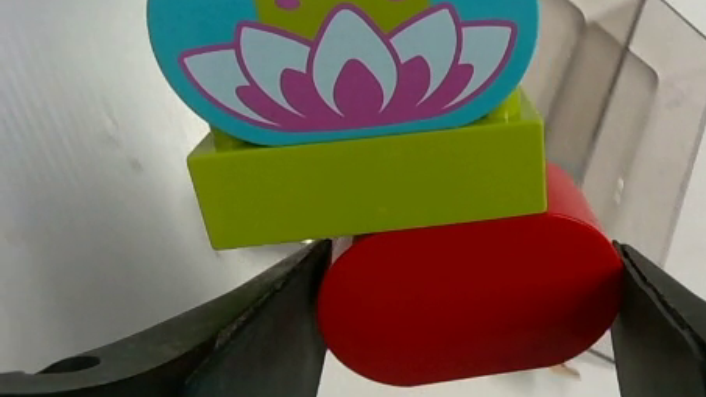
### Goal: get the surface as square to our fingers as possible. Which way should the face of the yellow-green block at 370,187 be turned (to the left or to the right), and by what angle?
Turn it left by 11 degrees.

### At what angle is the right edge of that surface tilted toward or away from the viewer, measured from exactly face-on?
Toward by 1 degree.

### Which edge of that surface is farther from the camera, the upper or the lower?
Lower.

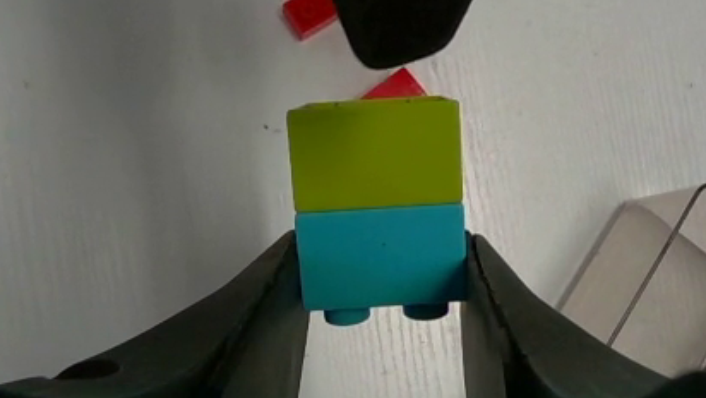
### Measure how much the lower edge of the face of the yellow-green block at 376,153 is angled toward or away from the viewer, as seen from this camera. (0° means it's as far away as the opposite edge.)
Away by 5 degrees.

